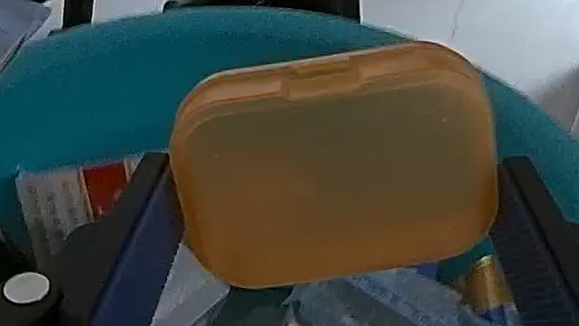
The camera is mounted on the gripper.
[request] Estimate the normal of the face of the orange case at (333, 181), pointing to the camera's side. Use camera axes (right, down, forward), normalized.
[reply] (-0.04, 0.39, -0.92)
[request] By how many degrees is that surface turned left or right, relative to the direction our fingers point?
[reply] 1 degree right.
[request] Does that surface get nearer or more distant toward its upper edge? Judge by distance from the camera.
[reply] Nearer.
